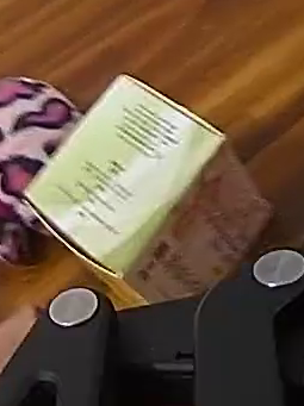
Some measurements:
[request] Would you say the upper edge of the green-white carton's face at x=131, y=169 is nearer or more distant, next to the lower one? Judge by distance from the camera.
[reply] more distant
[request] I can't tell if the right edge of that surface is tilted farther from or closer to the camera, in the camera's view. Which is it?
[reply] closer to the camera
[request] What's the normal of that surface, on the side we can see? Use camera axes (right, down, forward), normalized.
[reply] (-0.40, -0.45, -0.80)
